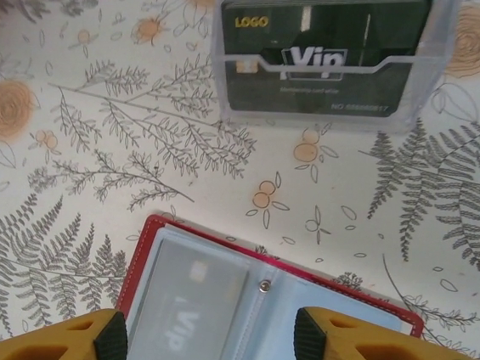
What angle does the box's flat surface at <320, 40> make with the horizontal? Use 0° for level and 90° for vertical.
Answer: 46°
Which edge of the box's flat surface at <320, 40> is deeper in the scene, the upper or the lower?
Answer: the lower edge
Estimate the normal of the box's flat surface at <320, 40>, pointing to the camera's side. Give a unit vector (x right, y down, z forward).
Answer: [-0.18, 0.61, -0.77]
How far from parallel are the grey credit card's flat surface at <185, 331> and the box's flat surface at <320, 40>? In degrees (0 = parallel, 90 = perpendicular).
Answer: 36°
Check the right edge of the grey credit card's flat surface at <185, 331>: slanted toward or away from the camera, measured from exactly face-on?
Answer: toward the camera
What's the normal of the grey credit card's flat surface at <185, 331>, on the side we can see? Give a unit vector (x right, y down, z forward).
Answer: [-0.10, 0.04, -0.99]
